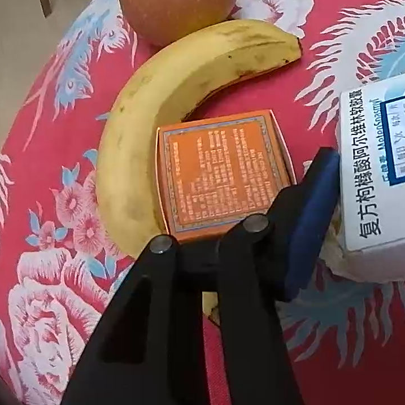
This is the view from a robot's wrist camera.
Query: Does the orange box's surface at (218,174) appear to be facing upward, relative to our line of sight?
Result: yep
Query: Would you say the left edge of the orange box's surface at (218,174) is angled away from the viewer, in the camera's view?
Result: yep
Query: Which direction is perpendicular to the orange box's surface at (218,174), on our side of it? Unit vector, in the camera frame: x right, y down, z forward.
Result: (-0.26, -0.32, -0.91)
